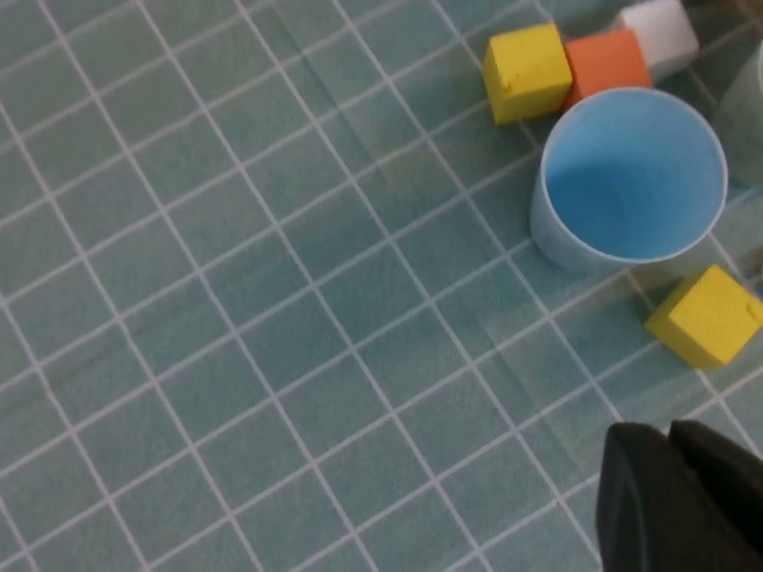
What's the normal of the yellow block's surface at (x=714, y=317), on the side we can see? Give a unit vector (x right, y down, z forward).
[-0.03, -0.20, -0.98]
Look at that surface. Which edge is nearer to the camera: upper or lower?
lower
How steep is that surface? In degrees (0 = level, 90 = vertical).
0°
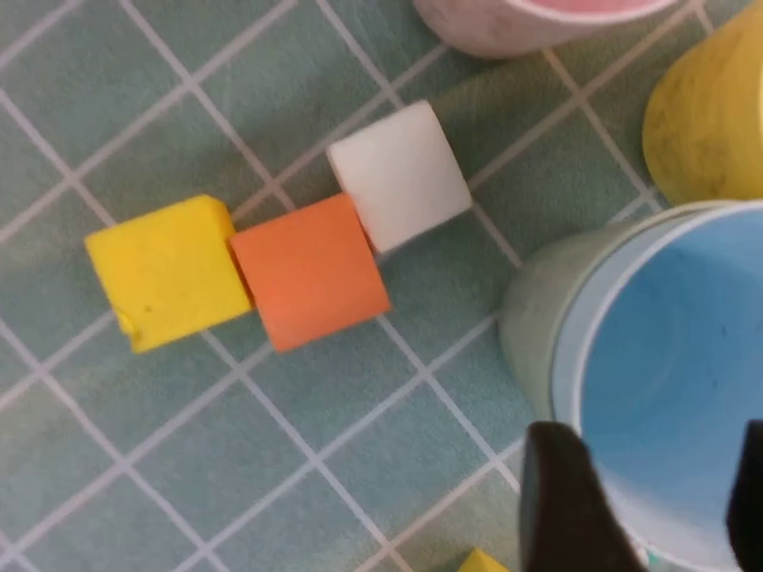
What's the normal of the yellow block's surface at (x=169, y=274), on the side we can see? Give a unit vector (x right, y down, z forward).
[0.09, 0.05, -0.99]
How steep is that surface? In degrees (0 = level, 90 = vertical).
1°
